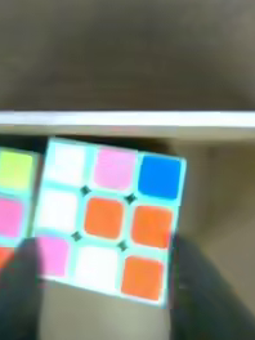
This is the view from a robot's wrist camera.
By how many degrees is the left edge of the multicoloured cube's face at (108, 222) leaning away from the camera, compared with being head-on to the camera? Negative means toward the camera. 7
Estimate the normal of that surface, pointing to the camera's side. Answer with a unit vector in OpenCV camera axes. [-0.08, 0.01, -1.00]
